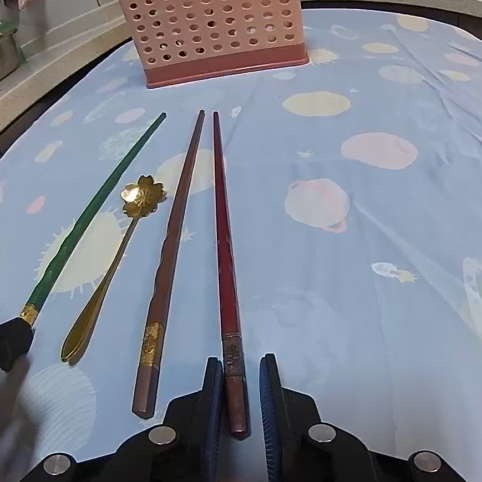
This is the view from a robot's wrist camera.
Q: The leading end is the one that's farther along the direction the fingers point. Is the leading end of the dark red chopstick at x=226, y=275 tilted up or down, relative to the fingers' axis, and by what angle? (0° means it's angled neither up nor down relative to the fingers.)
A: 38 deg up.
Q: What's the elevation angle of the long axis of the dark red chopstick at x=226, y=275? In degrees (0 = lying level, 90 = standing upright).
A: 0 deg.
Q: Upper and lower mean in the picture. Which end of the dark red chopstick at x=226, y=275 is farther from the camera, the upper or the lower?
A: Upper.
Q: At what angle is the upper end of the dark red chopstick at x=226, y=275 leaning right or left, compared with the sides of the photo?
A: 4 deg left.
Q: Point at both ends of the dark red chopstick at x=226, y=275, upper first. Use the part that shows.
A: x=215, y=112 and x=240, y=439
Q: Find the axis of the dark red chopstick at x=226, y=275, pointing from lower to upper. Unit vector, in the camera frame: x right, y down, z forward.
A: (-0.08, -0.72, 0.69)
